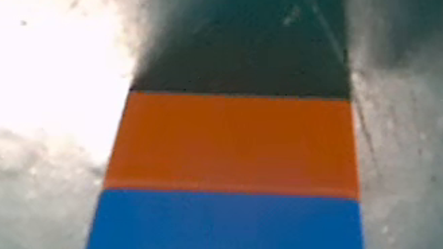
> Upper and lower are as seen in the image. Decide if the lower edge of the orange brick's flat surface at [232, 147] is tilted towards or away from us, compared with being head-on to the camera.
Towards
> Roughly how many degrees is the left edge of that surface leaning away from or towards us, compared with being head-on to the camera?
Towards by 3°
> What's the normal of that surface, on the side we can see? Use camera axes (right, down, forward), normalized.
[0.02, -0.86, -0.51]
